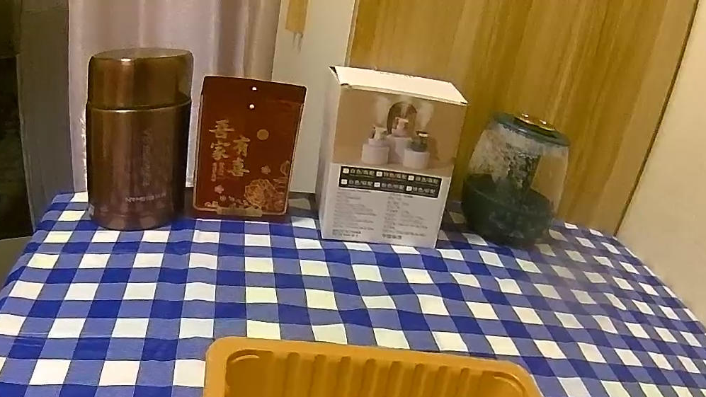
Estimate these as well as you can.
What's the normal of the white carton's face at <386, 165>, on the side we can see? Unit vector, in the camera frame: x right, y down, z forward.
[0.11, 0.38, -0.92]
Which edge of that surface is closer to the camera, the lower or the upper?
the upper edge
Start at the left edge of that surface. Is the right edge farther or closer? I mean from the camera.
farther
